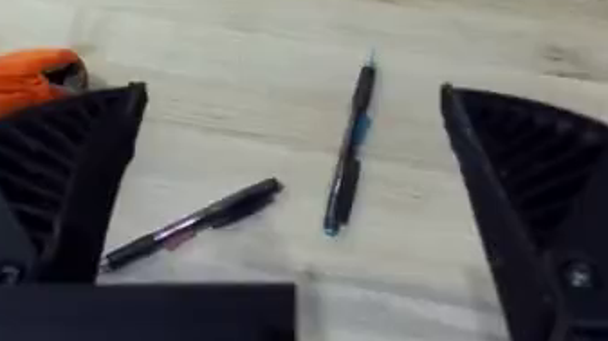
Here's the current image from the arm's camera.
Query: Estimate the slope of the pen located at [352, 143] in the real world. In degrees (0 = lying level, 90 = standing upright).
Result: 1°
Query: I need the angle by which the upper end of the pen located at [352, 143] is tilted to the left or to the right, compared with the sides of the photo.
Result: right by 12°
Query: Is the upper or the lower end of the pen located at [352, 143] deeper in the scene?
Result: upper
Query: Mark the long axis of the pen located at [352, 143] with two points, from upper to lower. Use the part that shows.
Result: [371, 54] and [332, 236]
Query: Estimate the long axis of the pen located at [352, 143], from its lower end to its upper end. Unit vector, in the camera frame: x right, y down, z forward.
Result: x=0.23, y=-0.93, z=0.28
